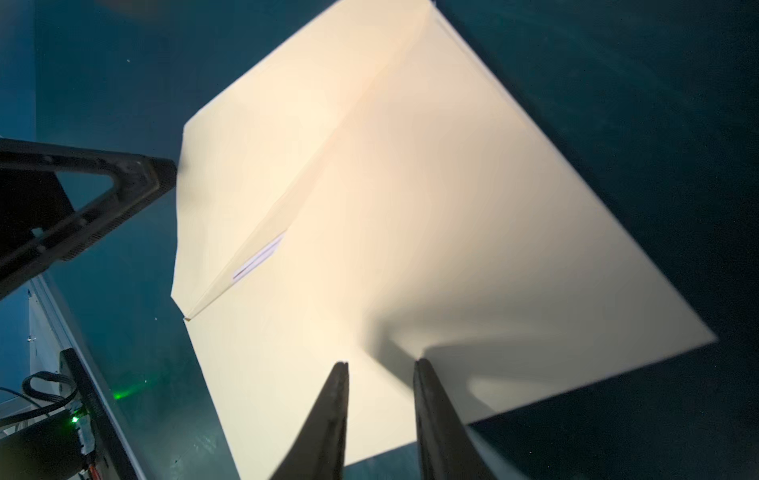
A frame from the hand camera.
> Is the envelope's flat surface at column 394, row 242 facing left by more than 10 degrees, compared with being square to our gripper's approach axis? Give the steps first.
Normal (right, down, forward): x=-0.48, y=0.12, z=-0.87
Fingers: x=-0.01, y=-0.49, z=0.87
Result: Yes
